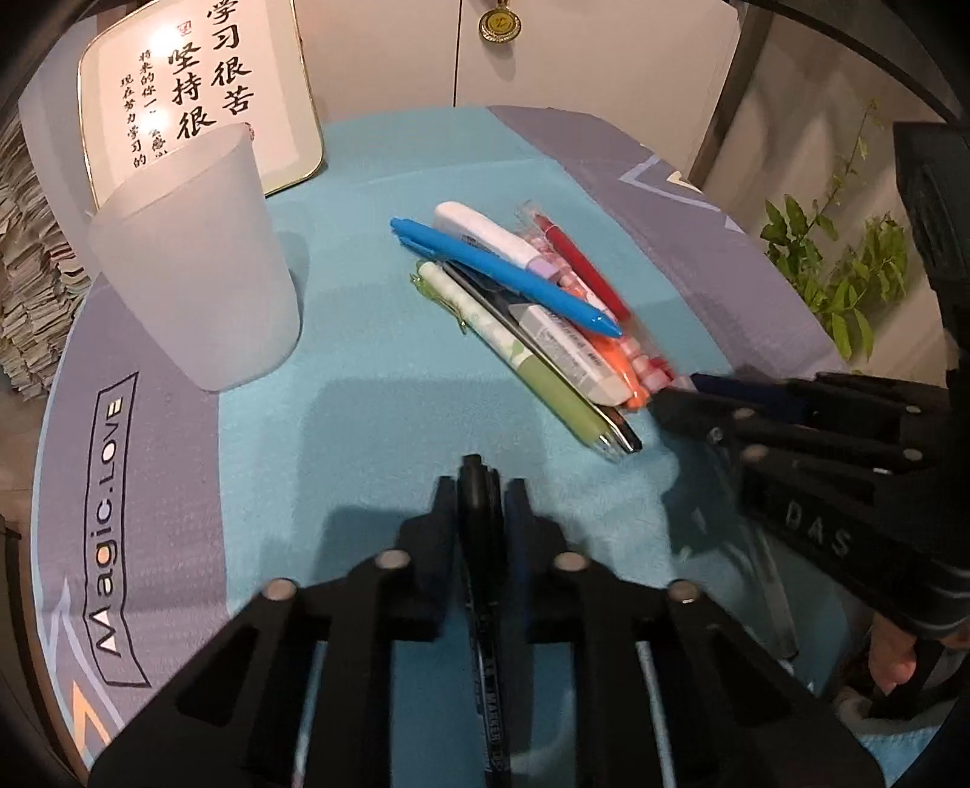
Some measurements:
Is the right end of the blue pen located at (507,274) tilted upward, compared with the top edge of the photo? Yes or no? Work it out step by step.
Ends: right (621,335); left (389,223)
Result: no
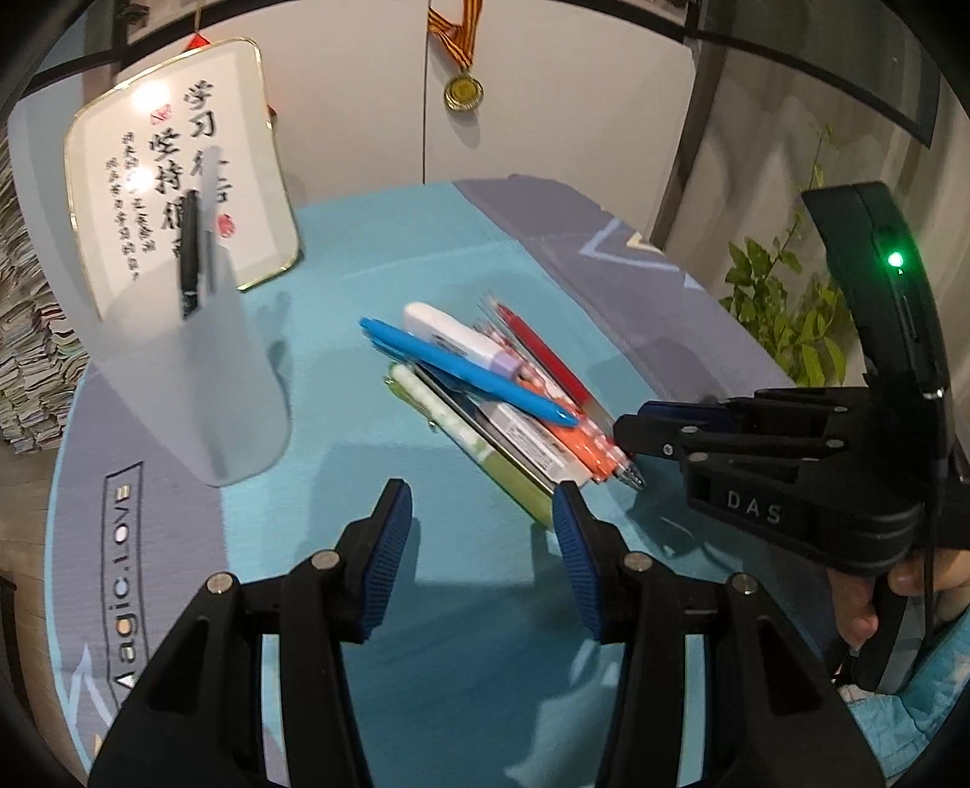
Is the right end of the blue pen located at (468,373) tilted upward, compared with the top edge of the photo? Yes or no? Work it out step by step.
Ends: right (578,423); left (358,323)
Result: no
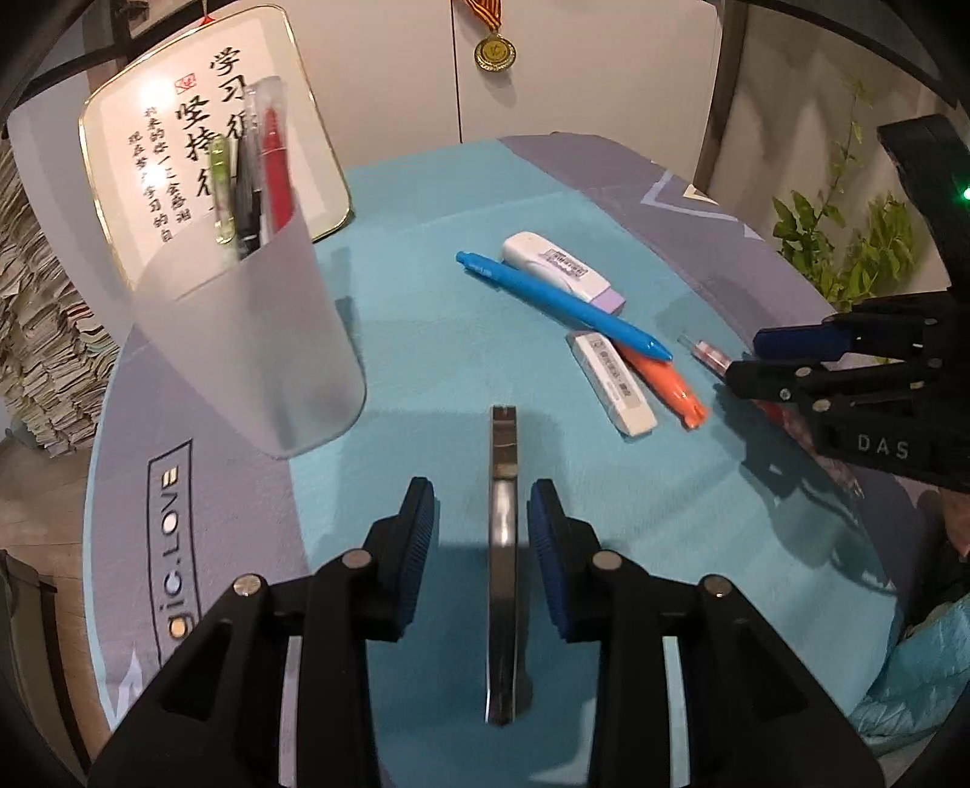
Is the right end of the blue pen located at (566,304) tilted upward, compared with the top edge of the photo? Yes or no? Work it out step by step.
Ends: right (672,359); left (456,256)
Result: no
